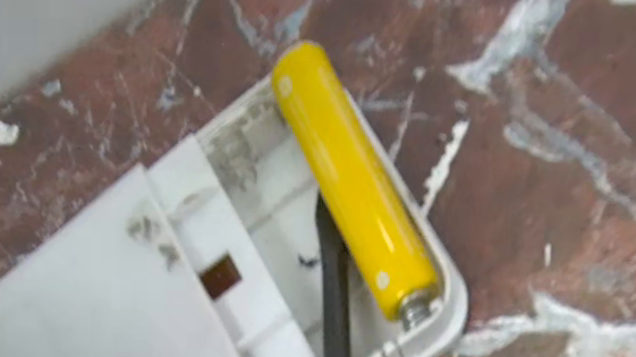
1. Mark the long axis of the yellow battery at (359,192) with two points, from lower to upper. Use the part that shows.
(421,319) and (289,49)
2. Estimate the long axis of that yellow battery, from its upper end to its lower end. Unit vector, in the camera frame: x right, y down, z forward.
x=0.42, y=0.74, z=-0.53
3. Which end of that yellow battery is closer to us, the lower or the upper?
lower
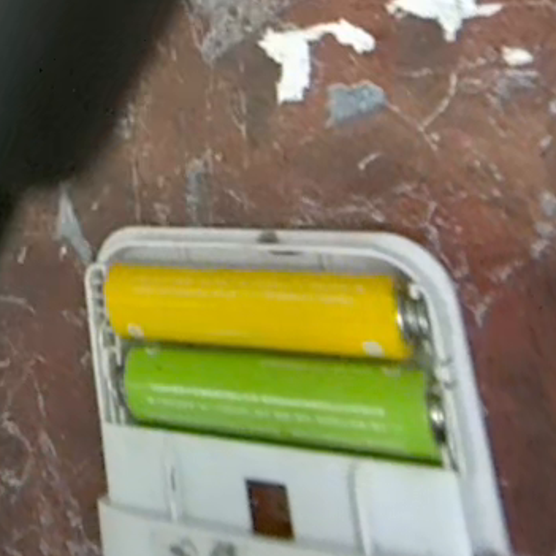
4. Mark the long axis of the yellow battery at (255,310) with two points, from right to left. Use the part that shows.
(423,326) and (103,295)
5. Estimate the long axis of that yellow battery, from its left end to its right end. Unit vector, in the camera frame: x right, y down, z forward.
x=0.95, y=-0.02, z=-0.30
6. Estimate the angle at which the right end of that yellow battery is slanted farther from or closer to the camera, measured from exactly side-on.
closer by 19 deg
